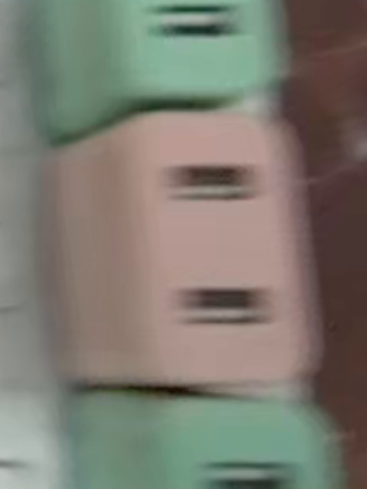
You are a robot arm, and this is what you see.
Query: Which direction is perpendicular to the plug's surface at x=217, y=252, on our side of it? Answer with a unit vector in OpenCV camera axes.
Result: (0.40, -0.09, -0.91)
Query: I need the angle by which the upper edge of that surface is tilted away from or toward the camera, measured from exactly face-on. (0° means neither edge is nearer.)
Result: 6° away.
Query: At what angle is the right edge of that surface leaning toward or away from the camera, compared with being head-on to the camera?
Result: 25° away.
